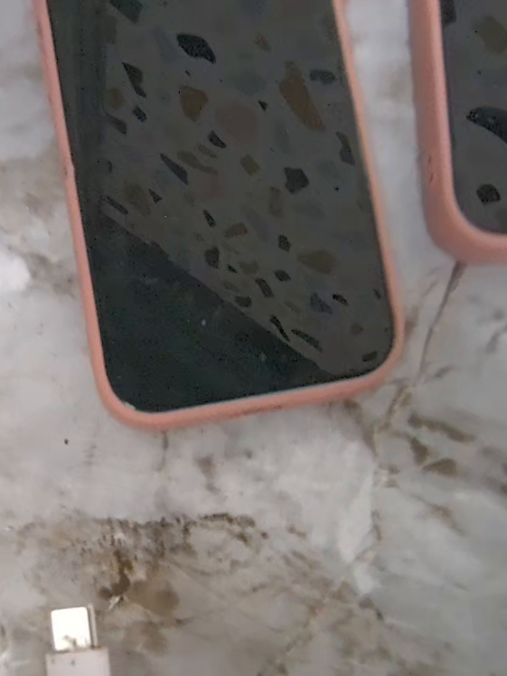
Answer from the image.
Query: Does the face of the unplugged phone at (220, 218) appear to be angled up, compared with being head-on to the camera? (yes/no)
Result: Yes.
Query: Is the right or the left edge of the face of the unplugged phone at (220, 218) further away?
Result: Right.
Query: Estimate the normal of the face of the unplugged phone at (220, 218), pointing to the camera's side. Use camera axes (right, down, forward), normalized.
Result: [0.24, -0.37, -0.90]
